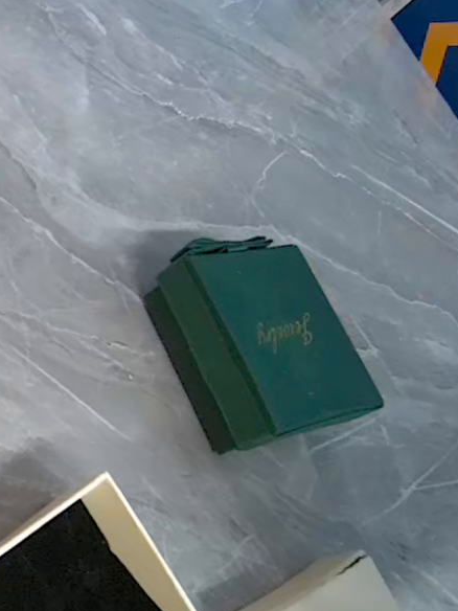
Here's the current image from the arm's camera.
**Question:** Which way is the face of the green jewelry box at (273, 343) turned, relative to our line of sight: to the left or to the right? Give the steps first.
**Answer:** Normal (right, down, forward): [0.70, -0.47, -0.54]
Result: Right

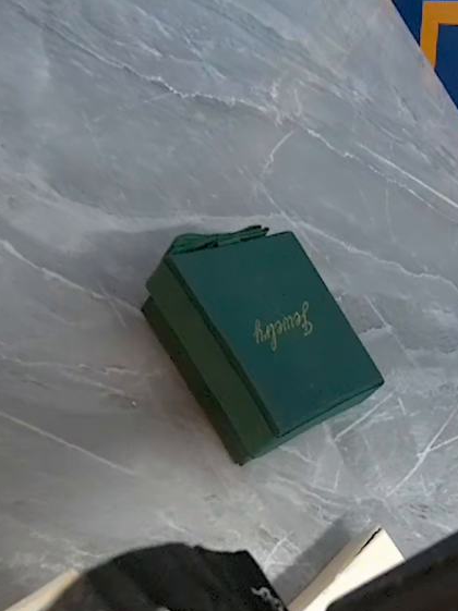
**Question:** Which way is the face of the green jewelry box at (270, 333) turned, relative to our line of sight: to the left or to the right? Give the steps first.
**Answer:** Normal (right, down, forward): [0.52, -0.56, -0.65]
Result: Right

